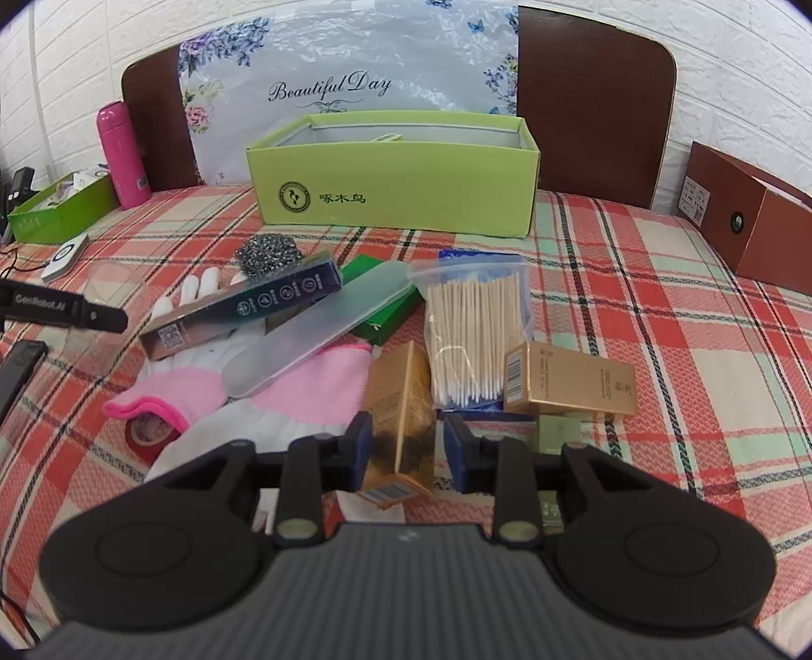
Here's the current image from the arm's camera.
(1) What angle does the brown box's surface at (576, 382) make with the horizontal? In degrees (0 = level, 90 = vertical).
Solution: 30 degrees
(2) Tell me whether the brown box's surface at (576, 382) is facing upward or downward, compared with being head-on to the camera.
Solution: upward
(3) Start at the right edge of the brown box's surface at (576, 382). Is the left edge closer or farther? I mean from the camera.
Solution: closer
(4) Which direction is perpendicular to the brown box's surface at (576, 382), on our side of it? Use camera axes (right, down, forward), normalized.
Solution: (0.27, -0.35, -0.89)
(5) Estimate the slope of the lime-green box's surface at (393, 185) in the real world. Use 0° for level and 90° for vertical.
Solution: 88 degrees
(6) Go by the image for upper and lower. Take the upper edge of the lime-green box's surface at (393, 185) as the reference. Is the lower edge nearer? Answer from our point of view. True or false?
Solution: false
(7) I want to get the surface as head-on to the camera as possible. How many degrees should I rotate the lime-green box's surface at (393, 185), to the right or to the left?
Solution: turn it 13 degrees to the right
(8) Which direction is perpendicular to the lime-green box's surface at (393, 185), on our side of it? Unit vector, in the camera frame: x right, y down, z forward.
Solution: (-0.18, 0.71, -0.68)
